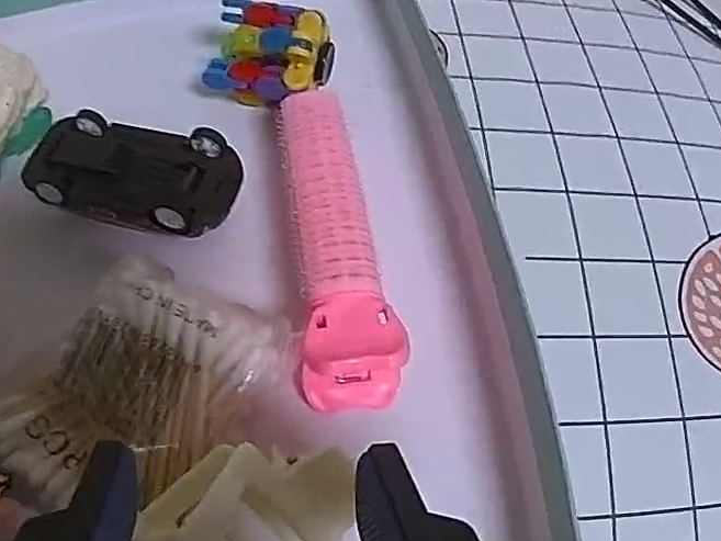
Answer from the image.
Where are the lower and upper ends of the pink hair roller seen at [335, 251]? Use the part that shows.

[359, 412] and [307, 90]

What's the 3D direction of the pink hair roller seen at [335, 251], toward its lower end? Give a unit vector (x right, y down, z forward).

(0.15, 0.82, -0.55)

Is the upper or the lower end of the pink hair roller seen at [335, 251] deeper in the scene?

The upper end

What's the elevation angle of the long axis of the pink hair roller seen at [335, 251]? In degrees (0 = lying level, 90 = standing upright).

3°

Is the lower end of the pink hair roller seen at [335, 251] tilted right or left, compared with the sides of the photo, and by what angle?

9° right

